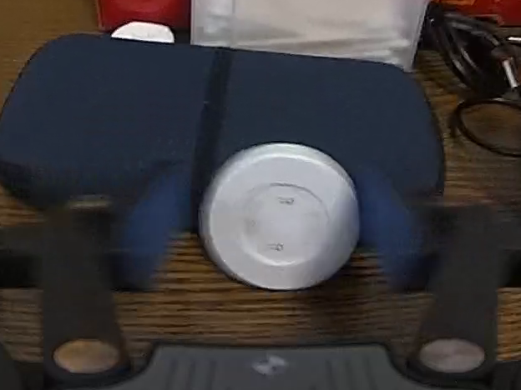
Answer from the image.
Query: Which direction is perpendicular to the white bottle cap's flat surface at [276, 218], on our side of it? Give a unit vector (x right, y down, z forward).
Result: (-0.02, 0.22, -0.98)
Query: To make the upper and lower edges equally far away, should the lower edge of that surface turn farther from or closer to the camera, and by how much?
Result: turn it 15° closer to the camera
